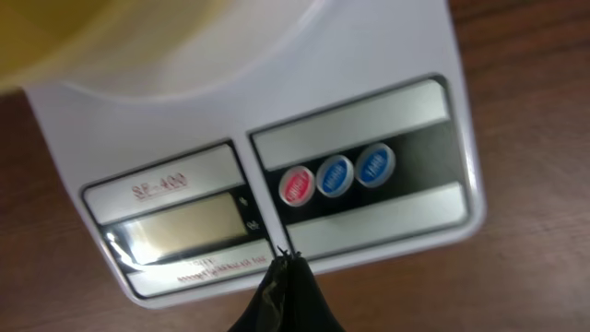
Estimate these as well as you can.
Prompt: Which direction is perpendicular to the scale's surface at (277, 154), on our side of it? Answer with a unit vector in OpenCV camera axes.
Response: [-0.09, 0.27, -0.96]

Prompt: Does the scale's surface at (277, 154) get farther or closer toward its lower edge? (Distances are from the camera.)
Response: farther

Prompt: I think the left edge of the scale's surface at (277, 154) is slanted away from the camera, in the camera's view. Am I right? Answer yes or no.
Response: yes

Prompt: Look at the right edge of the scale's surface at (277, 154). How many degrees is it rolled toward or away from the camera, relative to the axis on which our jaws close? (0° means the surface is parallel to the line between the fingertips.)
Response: 5° toward

